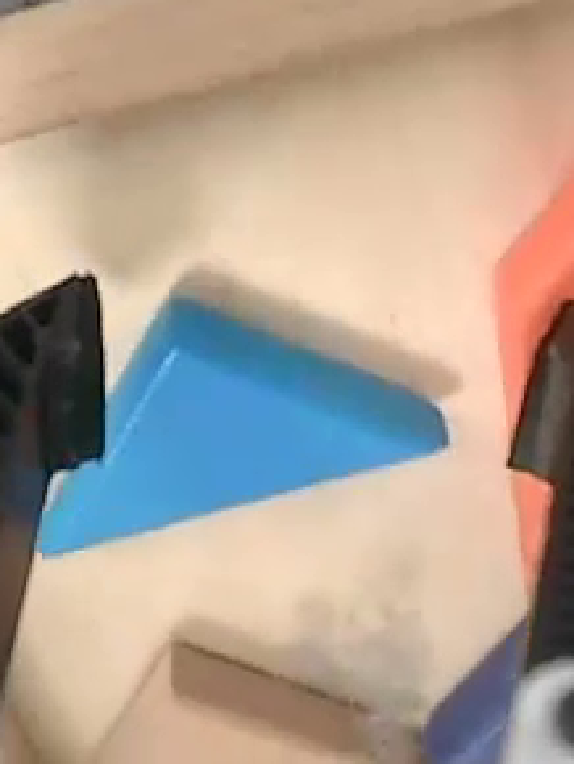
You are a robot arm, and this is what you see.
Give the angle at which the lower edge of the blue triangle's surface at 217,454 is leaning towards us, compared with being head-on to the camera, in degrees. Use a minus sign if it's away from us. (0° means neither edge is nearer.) -46
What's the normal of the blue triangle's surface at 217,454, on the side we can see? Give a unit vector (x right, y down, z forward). [0.02, 0.68, -0.73]
